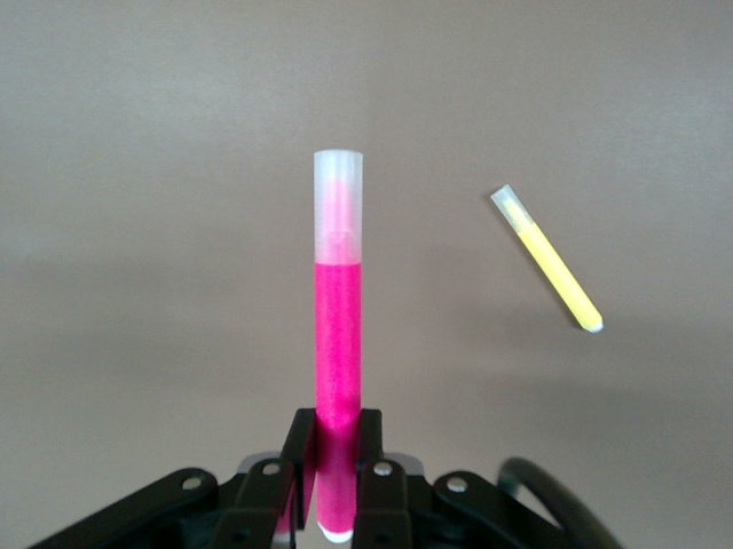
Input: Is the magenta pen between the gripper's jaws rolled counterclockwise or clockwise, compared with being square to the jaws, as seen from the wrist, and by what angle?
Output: 1 deg clockwise
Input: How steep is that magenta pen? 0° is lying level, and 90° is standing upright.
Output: 7 deg
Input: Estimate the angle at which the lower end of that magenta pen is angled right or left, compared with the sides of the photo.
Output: 0 deg
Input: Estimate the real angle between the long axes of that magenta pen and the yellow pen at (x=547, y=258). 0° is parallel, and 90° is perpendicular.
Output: 38 deg
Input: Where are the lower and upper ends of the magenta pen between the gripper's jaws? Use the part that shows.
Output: (x=337, y=541) and (x=338, y=150)
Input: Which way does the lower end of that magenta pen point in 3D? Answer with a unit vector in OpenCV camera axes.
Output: (-0.01, 1.00, 0.05)
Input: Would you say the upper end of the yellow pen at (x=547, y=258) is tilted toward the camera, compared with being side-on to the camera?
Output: Yes
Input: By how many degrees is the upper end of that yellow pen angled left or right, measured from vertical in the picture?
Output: 35 deg left
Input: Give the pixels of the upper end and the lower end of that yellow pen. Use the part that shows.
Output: (x=498, y=189) and (x=599, y=331)
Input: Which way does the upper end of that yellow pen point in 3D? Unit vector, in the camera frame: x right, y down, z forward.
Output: (-0.61, -0.79, -0.10)
